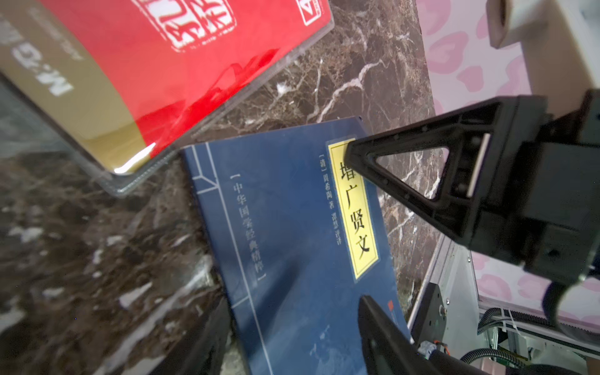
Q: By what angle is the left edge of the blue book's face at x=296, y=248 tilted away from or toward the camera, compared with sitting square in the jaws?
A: 38° toward the camera
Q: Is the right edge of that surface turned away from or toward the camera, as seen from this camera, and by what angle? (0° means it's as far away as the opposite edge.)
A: 40° away from the camera
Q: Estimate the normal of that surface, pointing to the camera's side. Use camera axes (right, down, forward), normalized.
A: [0.65, -0.05, -0.76]
